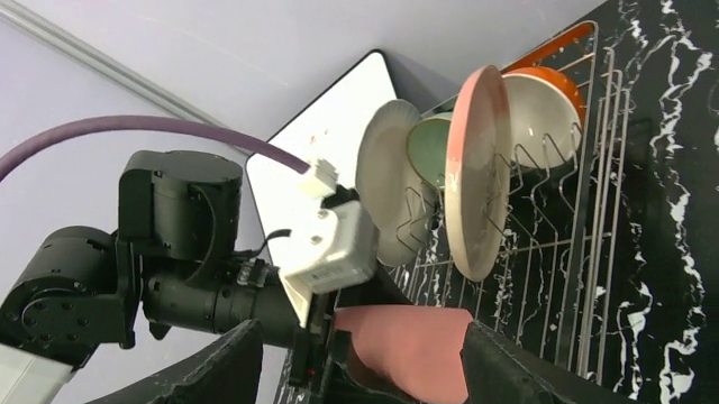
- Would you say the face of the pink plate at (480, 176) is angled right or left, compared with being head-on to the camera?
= right
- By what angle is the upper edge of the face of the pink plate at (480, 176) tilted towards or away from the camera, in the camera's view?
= 4 degrees towards
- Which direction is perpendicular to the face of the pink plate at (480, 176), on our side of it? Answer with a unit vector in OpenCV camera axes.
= (0.88, 0.01, -0.47)
